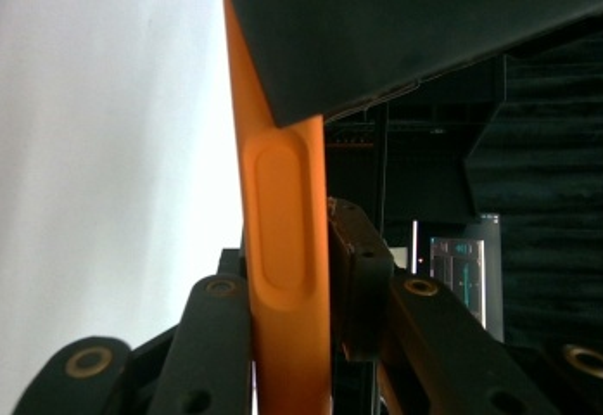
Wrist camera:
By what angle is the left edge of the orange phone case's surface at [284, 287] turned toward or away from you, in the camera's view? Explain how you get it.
Normal (right, down, forward): [0.09, 0.24, -0.97]
Result: 3° toward
